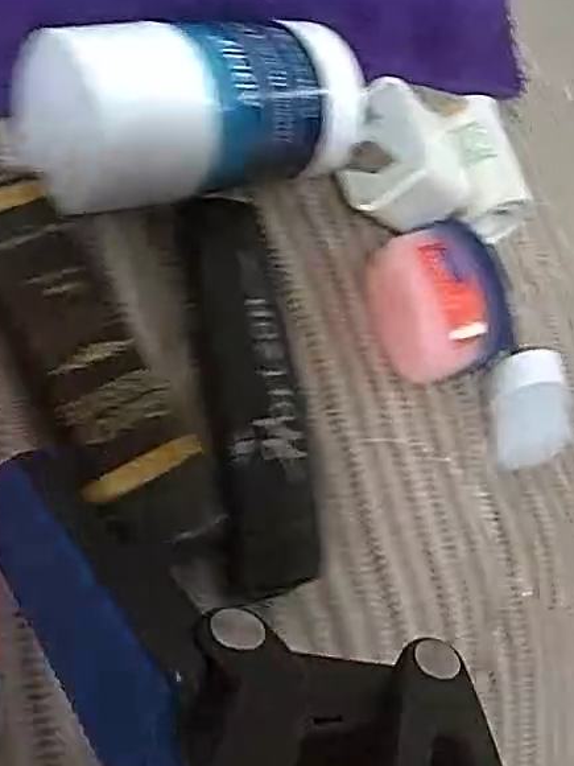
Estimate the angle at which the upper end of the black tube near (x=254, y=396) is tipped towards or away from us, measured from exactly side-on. Away from us by 20°.
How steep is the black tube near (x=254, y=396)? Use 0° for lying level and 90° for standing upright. 3°.
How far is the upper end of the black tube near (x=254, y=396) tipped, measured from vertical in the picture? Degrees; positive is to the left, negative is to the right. 10
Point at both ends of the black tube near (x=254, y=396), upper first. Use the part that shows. (x=208, y=198) and (x=278, y=597)
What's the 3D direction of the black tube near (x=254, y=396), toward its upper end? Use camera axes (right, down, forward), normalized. [-0.23, -0.92, 0.33]
